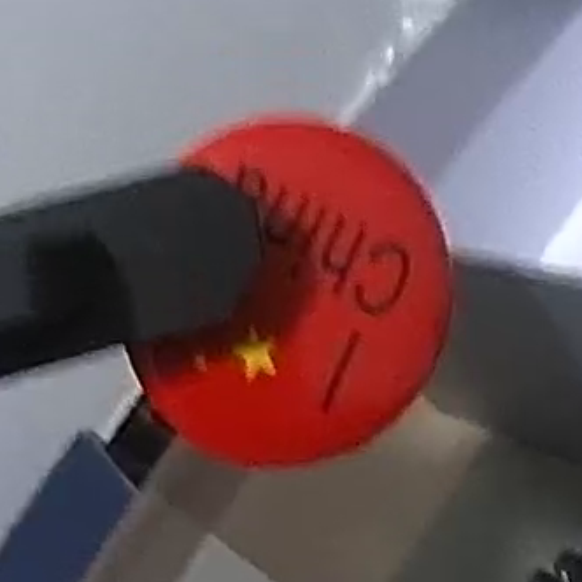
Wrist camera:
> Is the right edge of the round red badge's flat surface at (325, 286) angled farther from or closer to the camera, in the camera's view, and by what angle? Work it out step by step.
Normal (right, down, forward): x=0.06, y=0.08, z=-1.00
Result: Farther from the camera by 5 degrees
